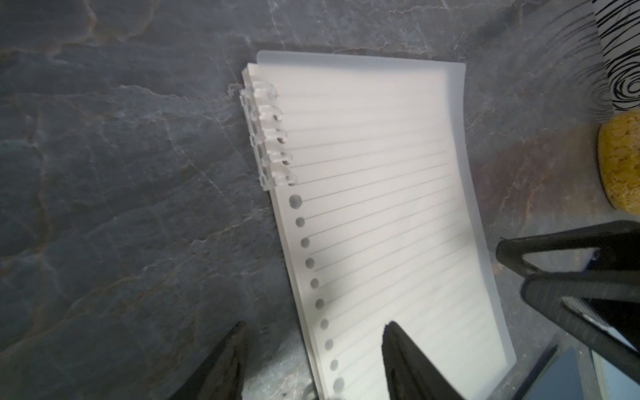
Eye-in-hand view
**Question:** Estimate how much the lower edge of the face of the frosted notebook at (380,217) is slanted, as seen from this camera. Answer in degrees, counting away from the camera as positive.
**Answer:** -3

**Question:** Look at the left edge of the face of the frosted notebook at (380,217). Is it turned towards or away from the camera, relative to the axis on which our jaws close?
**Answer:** towards

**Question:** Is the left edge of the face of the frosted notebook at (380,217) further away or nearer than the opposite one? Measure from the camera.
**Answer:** nearer

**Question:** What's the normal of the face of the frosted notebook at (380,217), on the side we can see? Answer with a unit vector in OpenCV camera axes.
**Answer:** [0.44, -0.10, -0.89]

